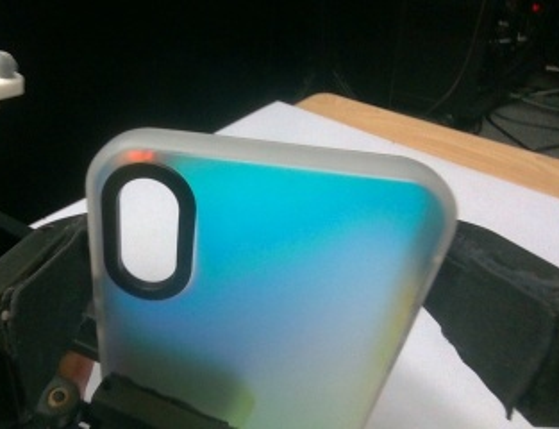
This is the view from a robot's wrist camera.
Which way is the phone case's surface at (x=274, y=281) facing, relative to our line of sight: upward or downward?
Down
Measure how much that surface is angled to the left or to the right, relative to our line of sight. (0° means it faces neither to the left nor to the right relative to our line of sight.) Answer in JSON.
{"direction": "right", "degrees": 3}
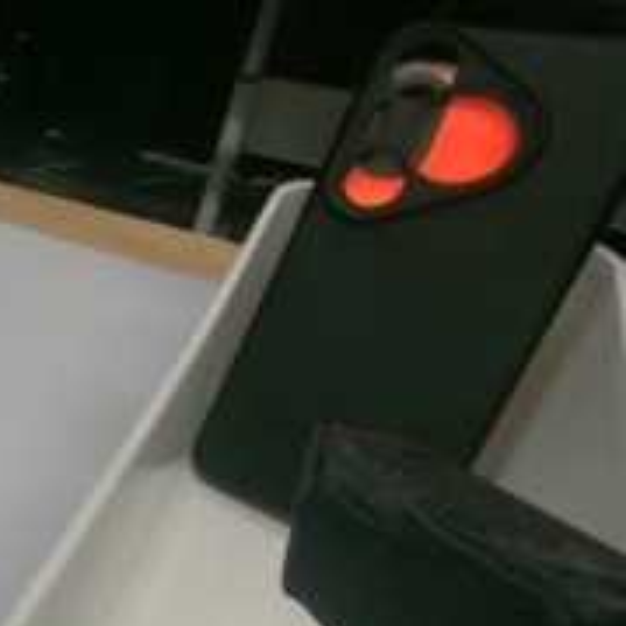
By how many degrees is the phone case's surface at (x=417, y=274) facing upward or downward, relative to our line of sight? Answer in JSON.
{"direction": "up", "degrees": 11}
